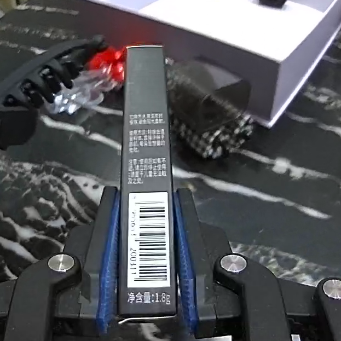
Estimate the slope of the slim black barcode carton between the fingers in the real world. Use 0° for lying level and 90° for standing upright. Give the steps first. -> Ends: lower (147, 317); upper (145, 46)
Axis, upper to lower (right, down, forward): (0.05, 0.86, -0.50)
Up: (-0.05, -0.61, -0.79)
Result: 7 degrees
